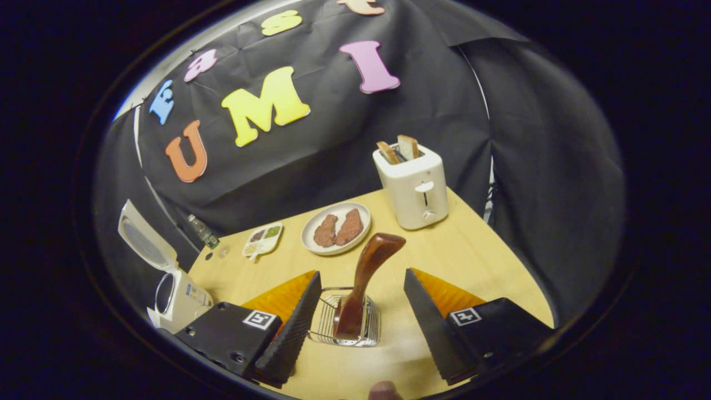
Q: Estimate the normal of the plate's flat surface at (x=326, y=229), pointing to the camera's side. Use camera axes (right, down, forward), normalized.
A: x=-0.34, y=-0.80, z=-0.50
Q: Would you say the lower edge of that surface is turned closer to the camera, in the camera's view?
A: yes
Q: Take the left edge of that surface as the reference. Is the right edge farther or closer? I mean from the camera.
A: closer
